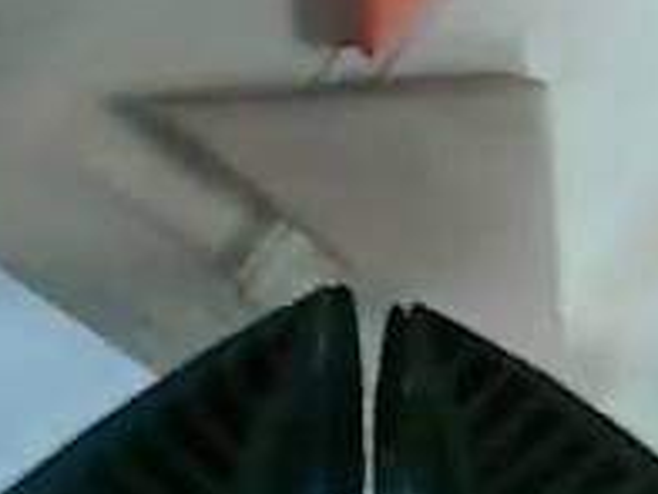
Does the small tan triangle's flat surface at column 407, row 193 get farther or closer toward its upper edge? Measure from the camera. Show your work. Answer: Normal (right, down, forward): x=0.03, y=0.18, z=-0.98
Result: Closer
